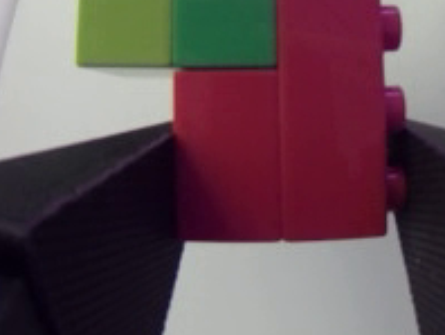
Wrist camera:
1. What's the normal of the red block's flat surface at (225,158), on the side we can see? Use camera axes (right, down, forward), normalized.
x=-0.17, y=0.15, z=-0.97
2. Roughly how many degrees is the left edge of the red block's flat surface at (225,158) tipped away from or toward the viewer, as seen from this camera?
10 deg away from the viewer.
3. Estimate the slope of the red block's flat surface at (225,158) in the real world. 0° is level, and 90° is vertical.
40 deg.
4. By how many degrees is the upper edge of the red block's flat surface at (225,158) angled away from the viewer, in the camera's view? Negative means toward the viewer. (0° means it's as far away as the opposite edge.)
-8
